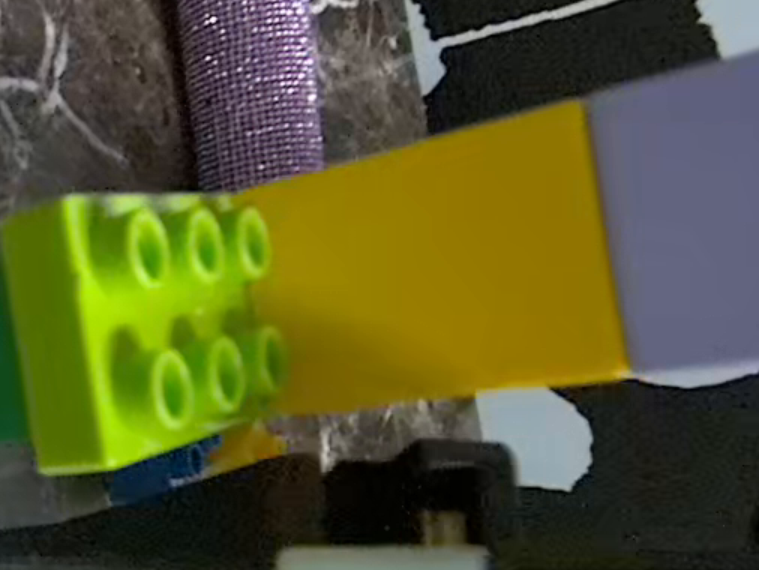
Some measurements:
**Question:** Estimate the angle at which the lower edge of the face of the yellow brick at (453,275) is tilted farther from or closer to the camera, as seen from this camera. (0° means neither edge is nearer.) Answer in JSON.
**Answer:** {"direction": "none", "degrees": 0}

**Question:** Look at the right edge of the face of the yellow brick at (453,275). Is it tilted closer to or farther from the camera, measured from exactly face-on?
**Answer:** Closer

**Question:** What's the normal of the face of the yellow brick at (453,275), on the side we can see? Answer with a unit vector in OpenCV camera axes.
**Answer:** x=-0.21, y=0.00, z=-0.98

